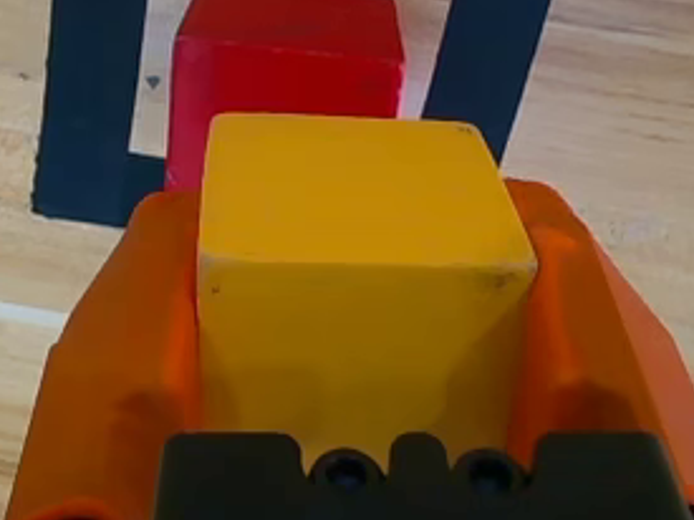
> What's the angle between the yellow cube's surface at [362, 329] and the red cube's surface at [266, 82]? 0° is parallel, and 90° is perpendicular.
3°
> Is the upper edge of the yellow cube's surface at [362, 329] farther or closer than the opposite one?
closer
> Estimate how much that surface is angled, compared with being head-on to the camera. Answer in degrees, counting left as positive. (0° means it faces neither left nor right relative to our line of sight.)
-5
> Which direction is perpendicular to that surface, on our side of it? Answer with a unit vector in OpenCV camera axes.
(0.06, 0.55, -0.84)
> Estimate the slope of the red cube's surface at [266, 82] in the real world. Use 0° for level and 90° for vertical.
2°
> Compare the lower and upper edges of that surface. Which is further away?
lower
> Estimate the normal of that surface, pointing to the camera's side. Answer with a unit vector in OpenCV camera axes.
(0.04, 0.51, -0.86)
